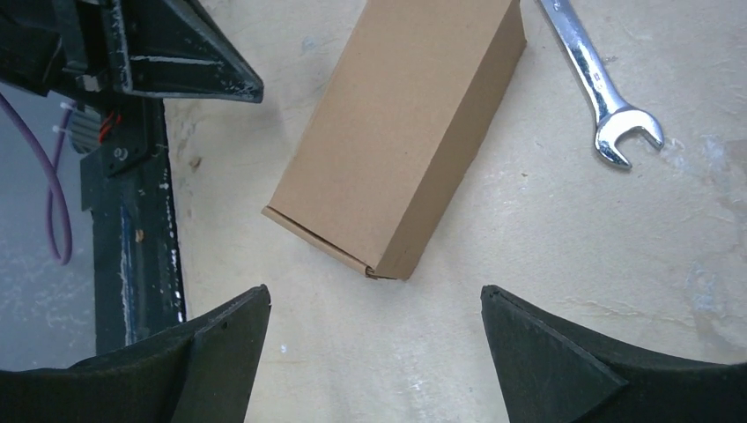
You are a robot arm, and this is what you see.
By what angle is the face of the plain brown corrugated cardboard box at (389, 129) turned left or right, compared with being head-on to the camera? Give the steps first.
Normal (right, down, forward): x=-0.42, y=-0.20, z=-0.88
Result: 25° left
